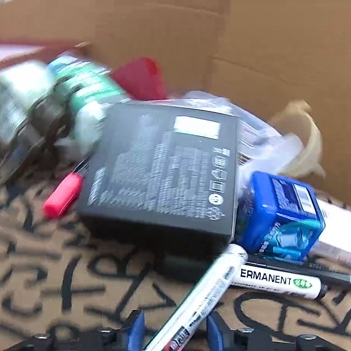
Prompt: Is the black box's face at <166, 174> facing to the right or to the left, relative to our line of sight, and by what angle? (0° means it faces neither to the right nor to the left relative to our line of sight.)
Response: 0°

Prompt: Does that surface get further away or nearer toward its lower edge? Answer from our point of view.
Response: Nearer

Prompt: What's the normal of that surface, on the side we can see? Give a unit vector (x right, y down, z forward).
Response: (0.03, -0.51, -0.86)

